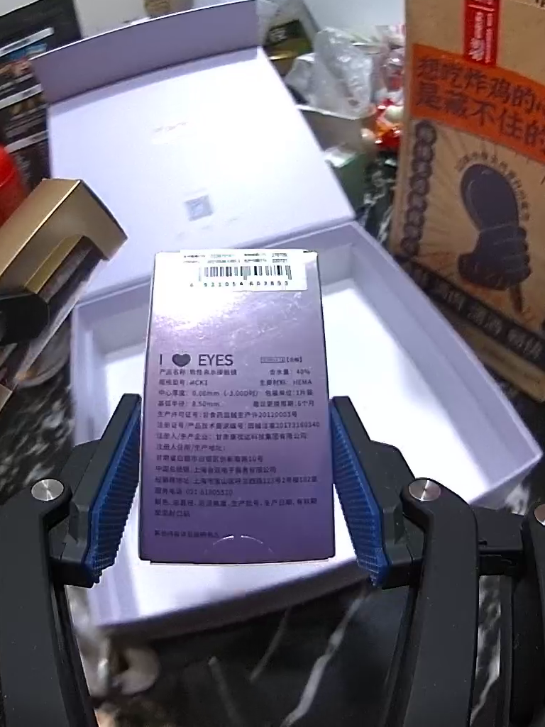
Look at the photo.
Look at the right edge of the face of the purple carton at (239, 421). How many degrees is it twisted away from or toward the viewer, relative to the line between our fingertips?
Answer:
1° toward.
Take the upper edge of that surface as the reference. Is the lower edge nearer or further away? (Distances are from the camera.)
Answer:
Nearer.
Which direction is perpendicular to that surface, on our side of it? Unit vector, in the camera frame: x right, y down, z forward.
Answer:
x=0.06, y=-0.28, z=-0.96
